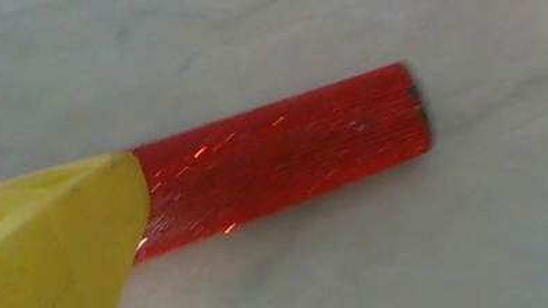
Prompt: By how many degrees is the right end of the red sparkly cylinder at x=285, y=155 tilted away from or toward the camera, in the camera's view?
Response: Toward by 3 degrees

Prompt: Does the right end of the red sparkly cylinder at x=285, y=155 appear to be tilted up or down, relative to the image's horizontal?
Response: Up

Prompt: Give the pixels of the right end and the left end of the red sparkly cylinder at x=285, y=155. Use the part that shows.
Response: x=423, y=106 and x=124, y=212

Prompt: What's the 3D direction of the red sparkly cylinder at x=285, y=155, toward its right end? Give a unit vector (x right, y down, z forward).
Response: [0.95, -0.30, -0.06]

